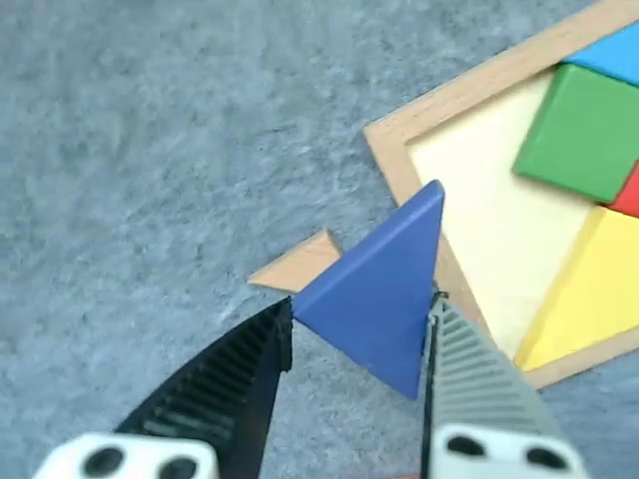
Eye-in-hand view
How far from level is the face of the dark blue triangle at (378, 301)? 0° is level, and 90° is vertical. 11 degrees
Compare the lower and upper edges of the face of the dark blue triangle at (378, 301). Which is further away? lower
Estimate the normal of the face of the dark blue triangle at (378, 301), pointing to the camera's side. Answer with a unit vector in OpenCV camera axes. (-0.02, 0.53, -0.85)
